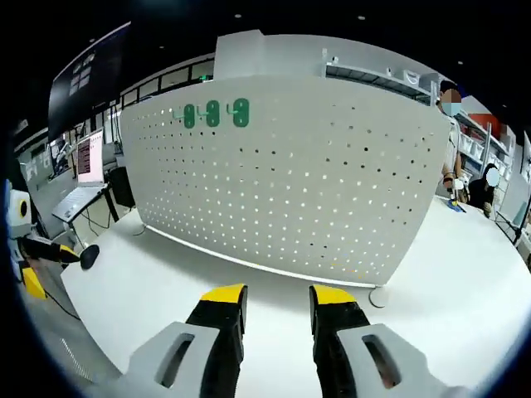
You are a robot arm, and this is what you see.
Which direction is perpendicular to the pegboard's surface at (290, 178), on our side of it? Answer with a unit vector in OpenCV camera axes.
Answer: (-0.31, 0.43, -0.85)
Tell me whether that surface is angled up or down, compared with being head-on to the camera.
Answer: down
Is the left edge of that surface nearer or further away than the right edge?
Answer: further away
